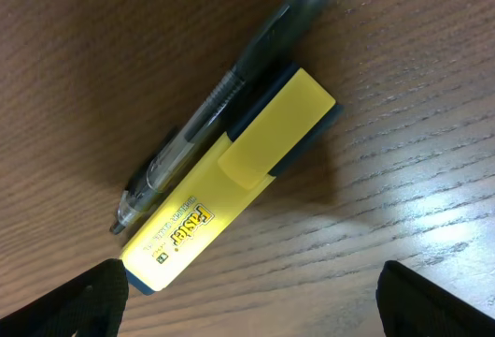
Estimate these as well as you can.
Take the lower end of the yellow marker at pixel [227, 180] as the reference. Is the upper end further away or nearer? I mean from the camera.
Nearer
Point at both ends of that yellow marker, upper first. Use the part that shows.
[319, 85] and [129, 281]
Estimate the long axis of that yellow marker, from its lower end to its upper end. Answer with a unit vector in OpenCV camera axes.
(0.65, -0.66, -0.39)
